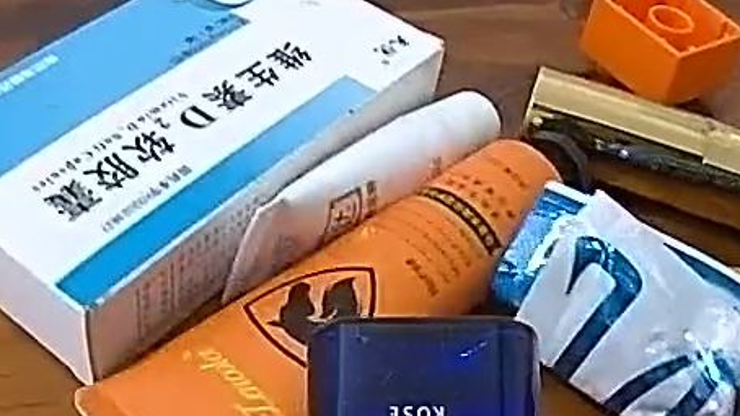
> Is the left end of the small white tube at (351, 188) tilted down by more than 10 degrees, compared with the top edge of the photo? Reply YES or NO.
YES
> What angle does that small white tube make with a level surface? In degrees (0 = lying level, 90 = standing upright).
2 degrees
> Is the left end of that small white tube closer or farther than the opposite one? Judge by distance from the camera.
closer
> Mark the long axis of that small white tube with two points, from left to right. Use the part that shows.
(212, 278) and (491, 100)
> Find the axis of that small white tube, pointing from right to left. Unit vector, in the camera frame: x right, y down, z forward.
x=-0.70, y=0.46, z=-0.55
